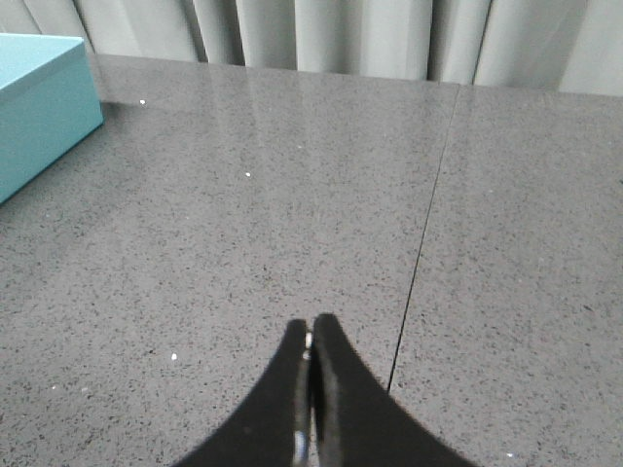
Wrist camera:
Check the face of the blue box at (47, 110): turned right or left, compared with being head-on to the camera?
Right
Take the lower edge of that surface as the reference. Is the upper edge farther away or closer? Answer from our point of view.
Closer
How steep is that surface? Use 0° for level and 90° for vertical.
85°
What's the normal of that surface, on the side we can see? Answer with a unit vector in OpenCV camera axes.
(0.96, 0.22, -0.19)
